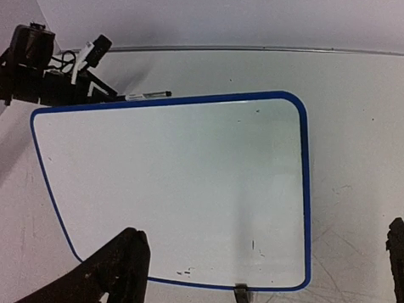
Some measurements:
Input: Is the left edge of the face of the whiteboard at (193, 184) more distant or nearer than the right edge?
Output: more distant
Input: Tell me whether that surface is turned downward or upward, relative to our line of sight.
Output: down
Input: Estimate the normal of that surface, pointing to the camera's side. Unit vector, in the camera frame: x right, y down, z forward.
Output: x=-0.29, y=0.36, z=-0.89
